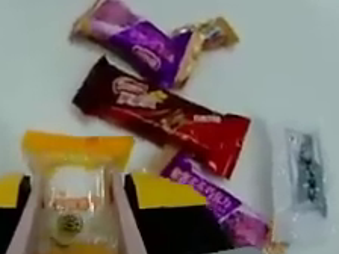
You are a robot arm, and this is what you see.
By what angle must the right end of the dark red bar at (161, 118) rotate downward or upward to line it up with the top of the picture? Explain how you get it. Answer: Ends: right (242, 152); left (82, 81)
Result: Turn it 24 degrees upward
